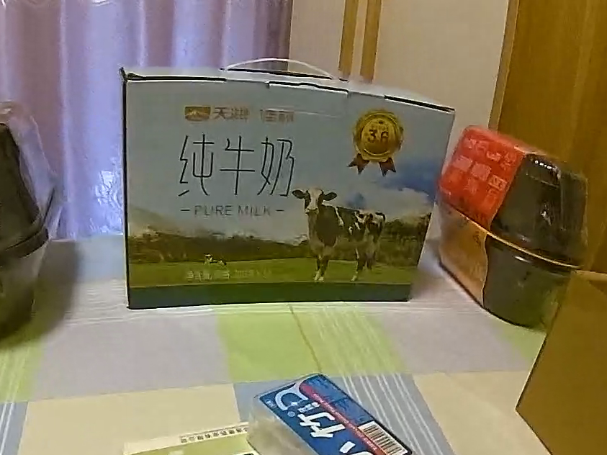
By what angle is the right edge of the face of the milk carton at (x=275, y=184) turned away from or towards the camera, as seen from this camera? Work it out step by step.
Normal (right, down, forward): [0.32, 0.38, -0.87]
Result: away by 17 degrees

